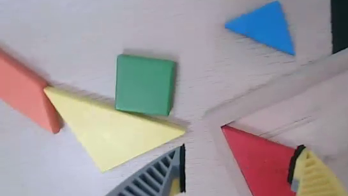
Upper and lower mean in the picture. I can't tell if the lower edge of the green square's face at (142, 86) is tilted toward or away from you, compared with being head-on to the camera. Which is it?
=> Away.
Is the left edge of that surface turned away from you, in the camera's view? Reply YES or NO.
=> YES
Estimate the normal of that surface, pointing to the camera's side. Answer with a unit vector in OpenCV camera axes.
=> (-0.11, 0.29, -0.95)
